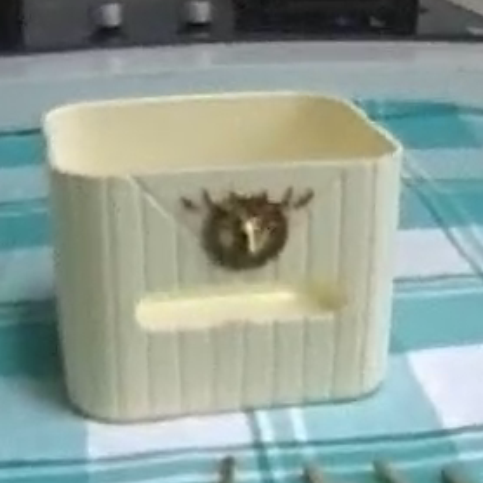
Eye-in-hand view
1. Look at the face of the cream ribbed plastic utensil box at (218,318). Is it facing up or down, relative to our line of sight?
down
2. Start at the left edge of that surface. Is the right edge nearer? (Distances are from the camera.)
no
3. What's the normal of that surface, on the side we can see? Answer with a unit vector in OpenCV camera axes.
[0.21, 0.37, -0.90]
